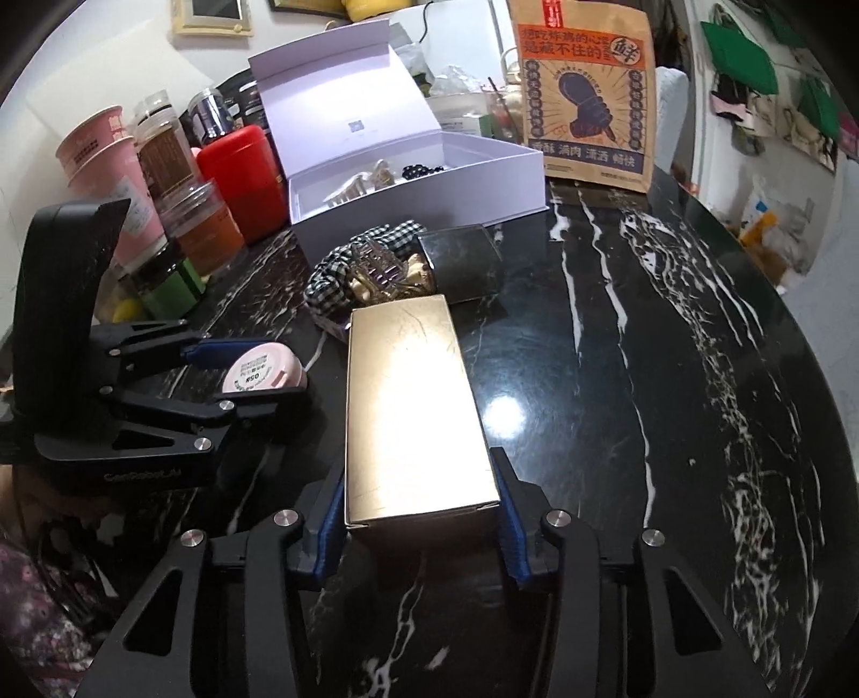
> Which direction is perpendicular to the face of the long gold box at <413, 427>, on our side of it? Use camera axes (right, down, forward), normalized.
x=-0.14, y=-0.70, z=-0.71
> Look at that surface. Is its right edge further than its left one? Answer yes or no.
no
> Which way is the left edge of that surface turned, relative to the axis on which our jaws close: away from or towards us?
away
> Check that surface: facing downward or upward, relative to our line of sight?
up
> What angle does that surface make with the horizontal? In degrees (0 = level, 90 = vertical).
3 degrees
